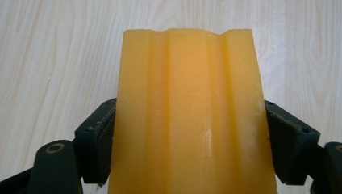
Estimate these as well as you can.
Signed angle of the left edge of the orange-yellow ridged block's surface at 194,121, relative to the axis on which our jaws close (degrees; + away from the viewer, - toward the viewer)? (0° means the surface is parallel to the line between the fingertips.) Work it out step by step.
Normal (right, down, forward): x=-0.01, y=-0.22, z=-0.97
Line between the fingertips: x=1.00, y=0.00, z=0.00
Result: 1
